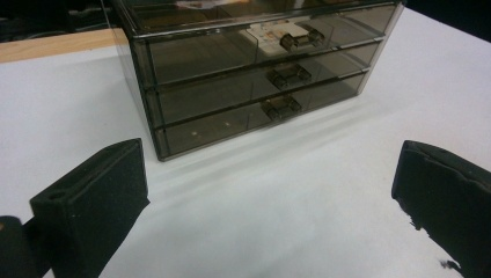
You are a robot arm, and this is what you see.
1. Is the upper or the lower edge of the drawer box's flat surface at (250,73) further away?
The lower edge.
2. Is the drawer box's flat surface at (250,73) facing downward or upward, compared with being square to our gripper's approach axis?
Downward.
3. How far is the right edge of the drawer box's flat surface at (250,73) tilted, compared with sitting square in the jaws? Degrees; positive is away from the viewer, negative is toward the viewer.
30
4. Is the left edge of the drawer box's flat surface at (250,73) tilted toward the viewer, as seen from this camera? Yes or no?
Yes.
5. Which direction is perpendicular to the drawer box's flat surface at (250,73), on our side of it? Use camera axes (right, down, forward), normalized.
x=0.49, y=0.64, z=-0.58
